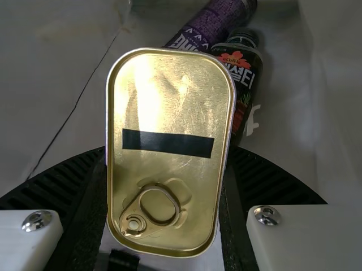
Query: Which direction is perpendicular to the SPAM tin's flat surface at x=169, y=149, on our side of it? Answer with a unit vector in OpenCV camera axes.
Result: (-0.07, 0.15, -0.99)
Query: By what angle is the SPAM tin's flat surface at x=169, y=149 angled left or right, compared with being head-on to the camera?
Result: 7 deg left
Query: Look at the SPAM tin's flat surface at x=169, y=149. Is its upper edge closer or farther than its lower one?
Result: closer
